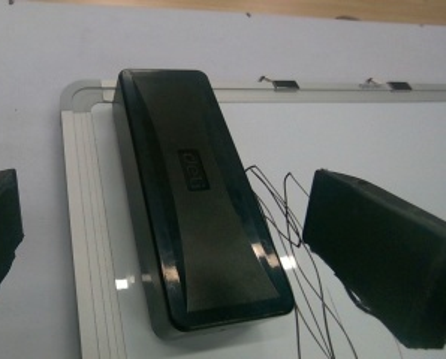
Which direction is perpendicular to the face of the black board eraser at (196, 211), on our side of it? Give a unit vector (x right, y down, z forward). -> [0.37, -0.50, -0.78]
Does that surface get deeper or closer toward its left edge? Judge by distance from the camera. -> closer
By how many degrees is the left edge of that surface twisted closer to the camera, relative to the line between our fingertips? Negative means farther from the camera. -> 8
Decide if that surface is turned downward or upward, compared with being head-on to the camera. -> up
